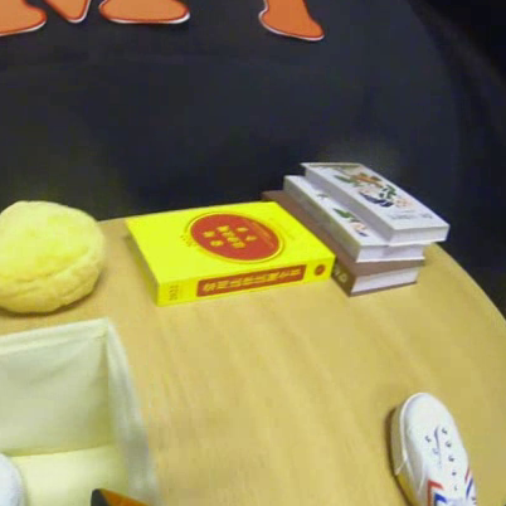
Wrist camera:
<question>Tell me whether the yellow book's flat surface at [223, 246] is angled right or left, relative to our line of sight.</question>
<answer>Right.</answer>
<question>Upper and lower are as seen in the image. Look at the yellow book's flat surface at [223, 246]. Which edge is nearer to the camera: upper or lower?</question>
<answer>Lower.</answer>
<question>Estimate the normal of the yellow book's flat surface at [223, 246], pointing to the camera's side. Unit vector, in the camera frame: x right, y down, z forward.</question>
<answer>[0.13, -0.83, -0.54]</answer>
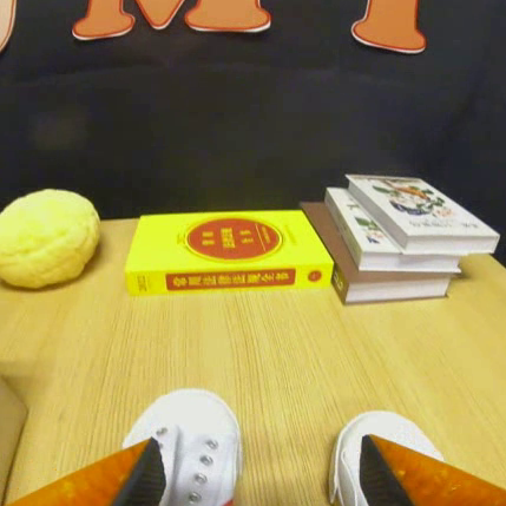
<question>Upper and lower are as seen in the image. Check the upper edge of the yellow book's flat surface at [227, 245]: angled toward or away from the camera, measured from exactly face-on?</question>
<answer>Away.</answer>
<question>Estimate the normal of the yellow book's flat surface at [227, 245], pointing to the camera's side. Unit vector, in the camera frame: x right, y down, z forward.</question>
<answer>[0.03, -0.86, -0.51]</answer>
